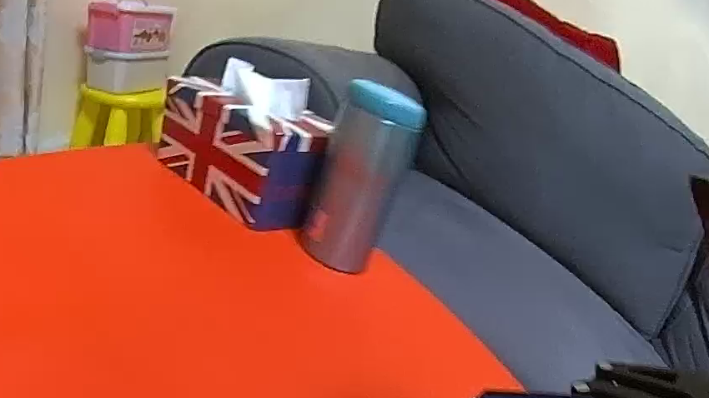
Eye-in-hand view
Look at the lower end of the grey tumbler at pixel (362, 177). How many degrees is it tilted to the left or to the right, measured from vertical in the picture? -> 20 degrees to the left
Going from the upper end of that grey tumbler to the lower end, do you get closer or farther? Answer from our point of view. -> farther
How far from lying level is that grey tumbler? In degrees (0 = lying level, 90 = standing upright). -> 90 degrees
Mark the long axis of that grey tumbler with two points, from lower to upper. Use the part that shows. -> (328, 265) and (391, 88)
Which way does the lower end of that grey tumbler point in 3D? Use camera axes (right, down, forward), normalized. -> (-0.36, 0.88, 0.32)
